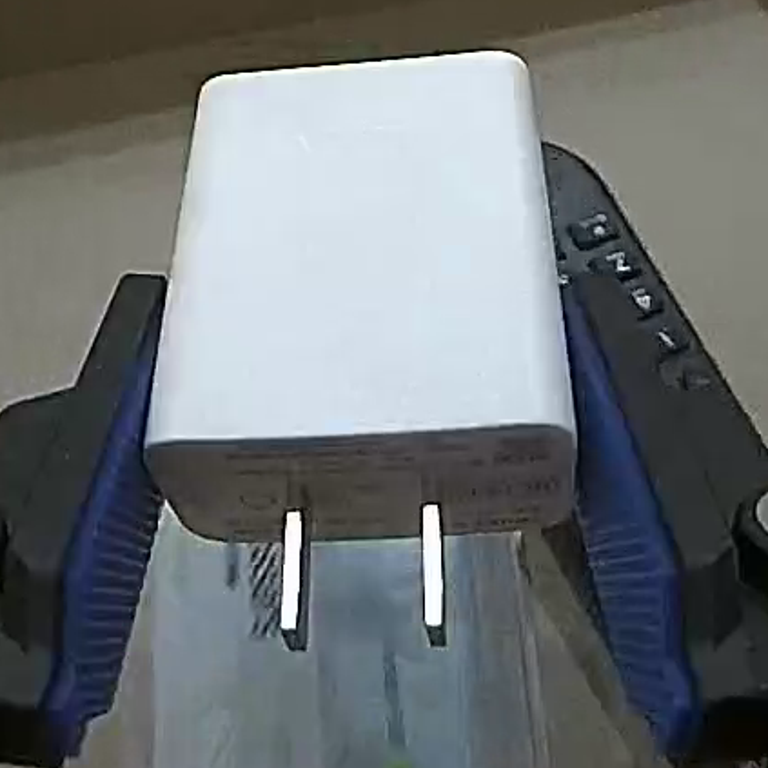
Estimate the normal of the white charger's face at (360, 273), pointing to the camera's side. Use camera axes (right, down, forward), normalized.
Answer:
x=-0.04, y=-0.57, z=-0.82
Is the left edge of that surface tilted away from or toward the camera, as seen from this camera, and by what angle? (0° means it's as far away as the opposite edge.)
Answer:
away by 4 deg
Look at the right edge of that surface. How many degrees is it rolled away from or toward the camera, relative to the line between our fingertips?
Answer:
toward by 4 deg
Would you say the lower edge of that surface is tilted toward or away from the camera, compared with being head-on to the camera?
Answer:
toward
